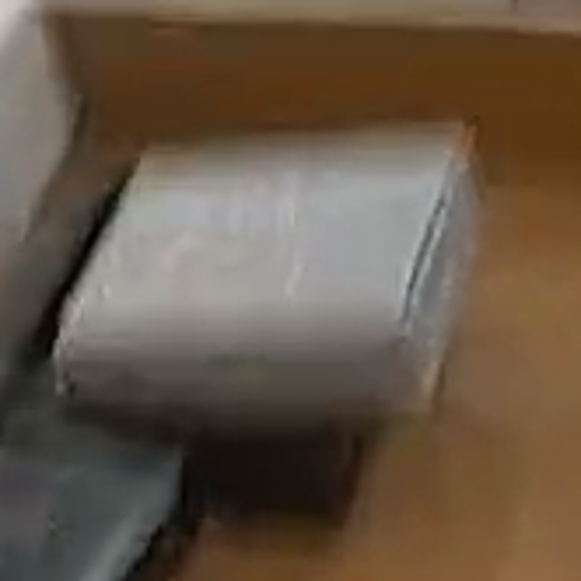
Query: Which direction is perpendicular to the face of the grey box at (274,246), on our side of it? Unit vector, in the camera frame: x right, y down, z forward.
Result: (-0.30, -0.73, -0.61)
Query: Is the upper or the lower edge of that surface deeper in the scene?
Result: Upper
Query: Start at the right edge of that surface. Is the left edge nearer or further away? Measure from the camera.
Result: Further away
